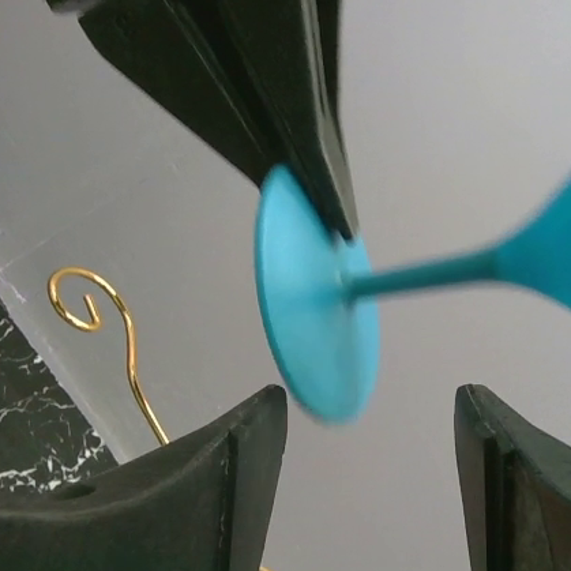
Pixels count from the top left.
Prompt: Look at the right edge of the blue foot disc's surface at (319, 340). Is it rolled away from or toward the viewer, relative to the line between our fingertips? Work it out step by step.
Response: Normal (right, down, forward): [0.78, -0.12, -0.61]
Line between the fingertips: [0.98, 0.00, -0.18]
Result: Away

